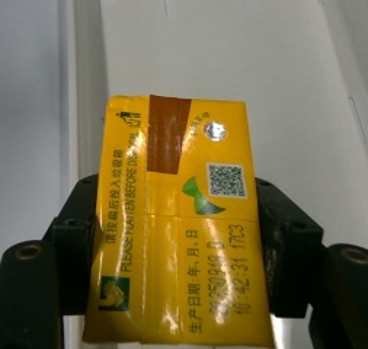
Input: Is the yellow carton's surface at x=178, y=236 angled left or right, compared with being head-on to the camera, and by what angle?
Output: 6° right
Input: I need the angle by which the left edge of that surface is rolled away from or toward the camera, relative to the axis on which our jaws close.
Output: 1° away from the camera
